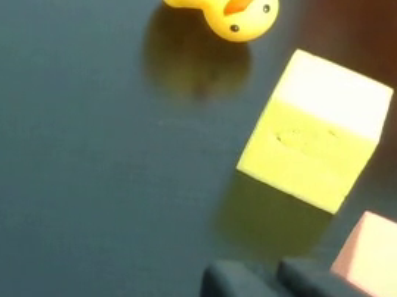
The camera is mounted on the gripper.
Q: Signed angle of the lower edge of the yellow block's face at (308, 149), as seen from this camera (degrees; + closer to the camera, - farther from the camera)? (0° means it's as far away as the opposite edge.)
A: -32
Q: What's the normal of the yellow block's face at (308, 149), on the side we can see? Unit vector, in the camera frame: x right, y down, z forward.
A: [-0.28, 0.53, -0.80]
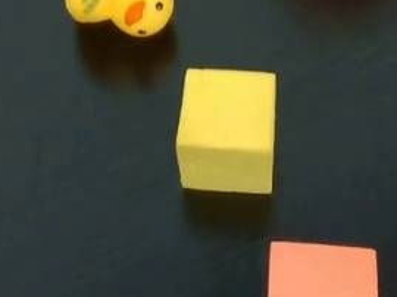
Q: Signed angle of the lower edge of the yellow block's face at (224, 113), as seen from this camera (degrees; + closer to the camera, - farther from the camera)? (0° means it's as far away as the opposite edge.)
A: 33
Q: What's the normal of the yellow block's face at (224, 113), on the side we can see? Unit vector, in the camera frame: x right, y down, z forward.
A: [-0.04, -0.51, -0.86]
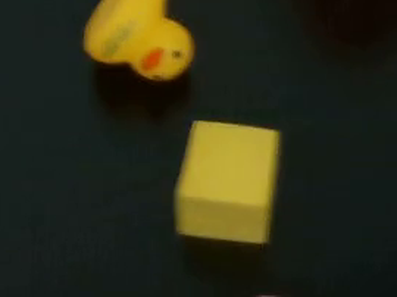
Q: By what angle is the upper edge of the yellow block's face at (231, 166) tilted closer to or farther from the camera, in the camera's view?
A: Farther by 30 deg.
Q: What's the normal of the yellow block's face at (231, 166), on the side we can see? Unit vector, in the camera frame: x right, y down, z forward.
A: [-0.01, -0.51, -0.86]
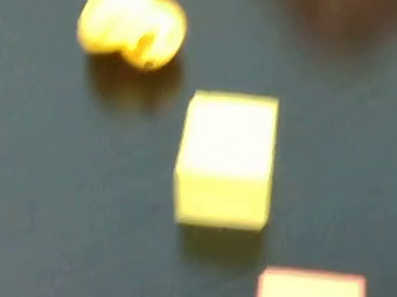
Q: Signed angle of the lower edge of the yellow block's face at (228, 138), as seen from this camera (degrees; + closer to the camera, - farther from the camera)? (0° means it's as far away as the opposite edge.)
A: 34
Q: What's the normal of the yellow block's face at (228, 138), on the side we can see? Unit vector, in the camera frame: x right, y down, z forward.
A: [-0.01, -0.56, -0.83]
